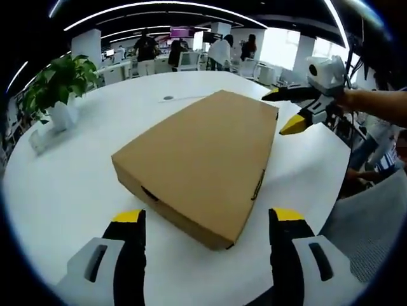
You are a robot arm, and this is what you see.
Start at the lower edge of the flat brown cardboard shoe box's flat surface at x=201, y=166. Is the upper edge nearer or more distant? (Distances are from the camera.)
More distant

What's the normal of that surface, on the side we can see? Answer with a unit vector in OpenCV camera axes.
(0.05, -0.72, -0.69)

